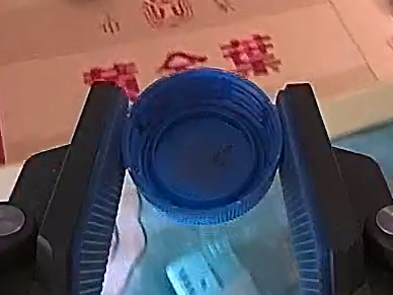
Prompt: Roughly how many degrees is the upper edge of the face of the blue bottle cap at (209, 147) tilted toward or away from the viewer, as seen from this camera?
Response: 3° away

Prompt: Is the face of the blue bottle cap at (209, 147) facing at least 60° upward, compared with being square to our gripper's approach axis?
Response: no

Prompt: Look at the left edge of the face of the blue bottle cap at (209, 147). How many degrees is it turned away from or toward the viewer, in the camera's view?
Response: 7° toward

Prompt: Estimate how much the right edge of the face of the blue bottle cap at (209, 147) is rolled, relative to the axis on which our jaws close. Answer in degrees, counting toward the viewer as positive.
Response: -6

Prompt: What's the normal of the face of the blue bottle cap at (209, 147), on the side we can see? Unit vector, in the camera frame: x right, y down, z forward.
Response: x=0.11, y=-0.05, z=-0.99

